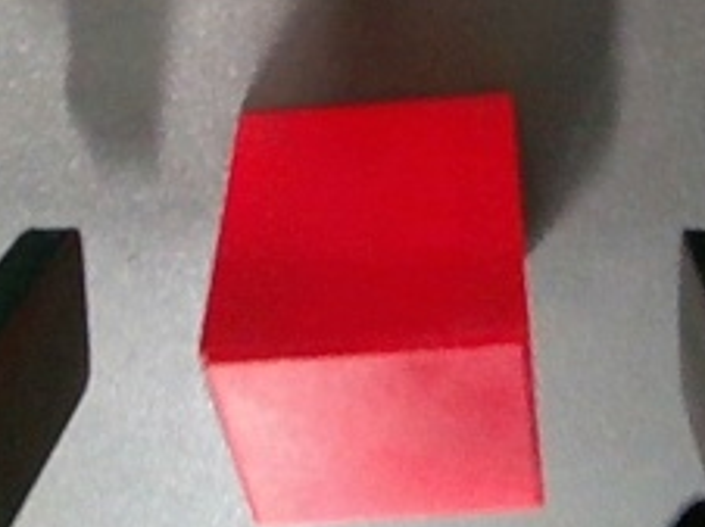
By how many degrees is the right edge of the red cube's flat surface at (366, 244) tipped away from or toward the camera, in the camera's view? Toward by 10 degrees.
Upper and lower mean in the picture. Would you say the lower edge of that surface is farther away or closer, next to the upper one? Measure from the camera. Closer.
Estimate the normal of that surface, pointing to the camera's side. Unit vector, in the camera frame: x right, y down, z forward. [-0.14, -0.64, -0.76]
